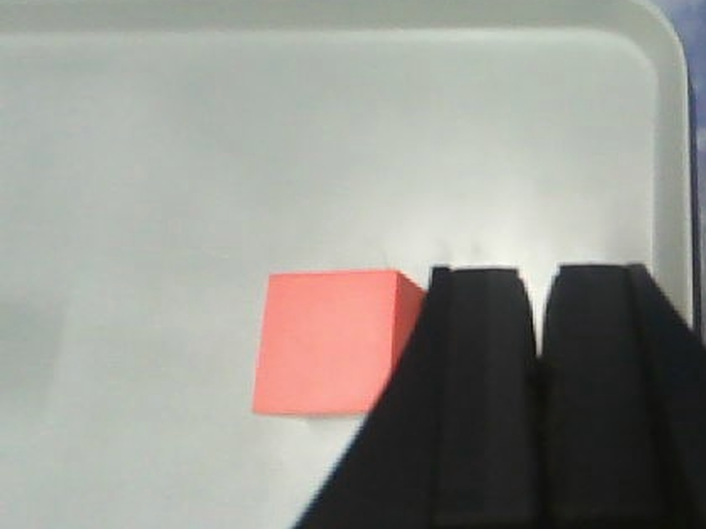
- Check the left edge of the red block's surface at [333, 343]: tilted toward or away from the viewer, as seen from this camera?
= away
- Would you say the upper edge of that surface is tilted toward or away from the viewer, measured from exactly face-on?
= away
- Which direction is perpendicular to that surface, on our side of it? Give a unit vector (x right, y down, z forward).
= [-0.31, -0.23, -0.92]
